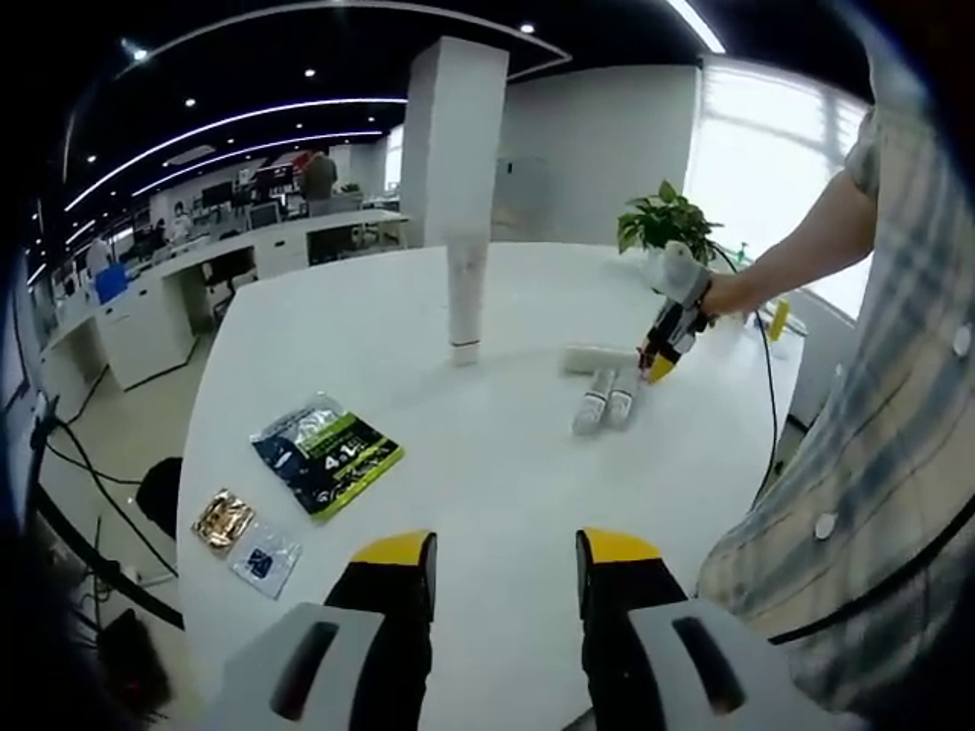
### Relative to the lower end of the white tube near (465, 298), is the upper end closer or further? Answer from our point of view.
closer

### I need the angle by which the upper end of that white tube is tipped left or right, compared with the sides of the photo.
2 deg right

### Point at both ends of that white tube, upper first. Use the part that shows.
(468, 232) and (463, 364)

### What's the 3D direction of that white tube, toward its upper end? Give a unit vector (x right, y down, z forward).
x=0.05, y=-0.87, z=-0.49

